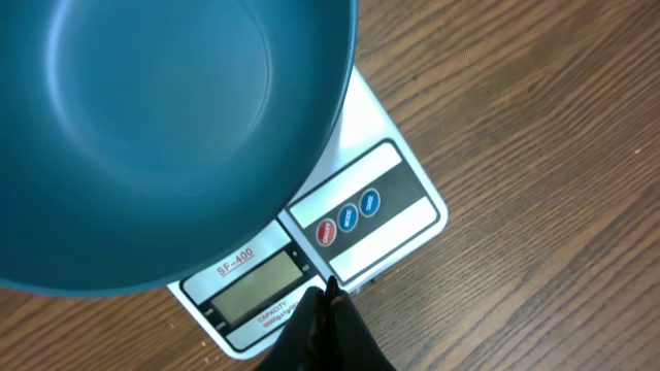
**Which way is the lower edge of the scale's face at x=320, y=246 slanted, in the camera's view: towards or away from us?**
Away.

